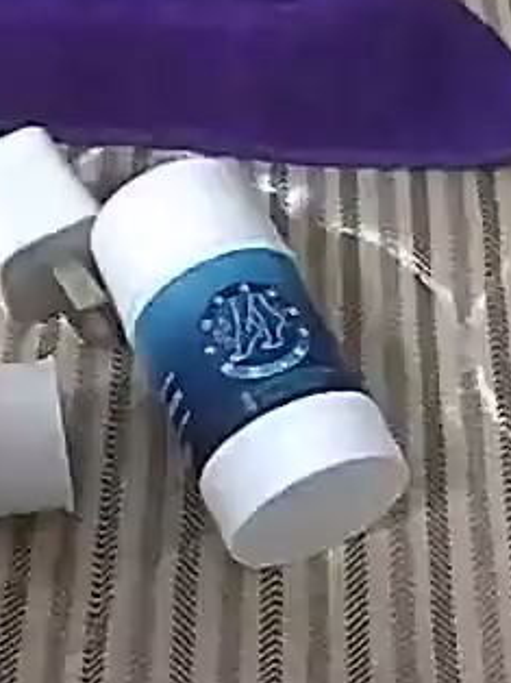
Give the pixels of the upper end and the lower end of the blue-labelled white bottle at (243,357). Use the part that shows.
(155,167) and (330,547)
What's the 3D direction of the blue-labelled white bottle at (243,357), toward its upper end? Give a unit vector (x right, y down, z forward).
(-0.37, -0.79, 0.49)
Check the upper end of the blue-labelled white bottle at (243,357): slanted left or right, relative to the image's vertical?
Left.
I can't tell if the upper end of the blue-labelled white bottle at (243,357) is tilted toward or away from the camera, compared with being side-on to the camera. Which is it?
Away from the camera.
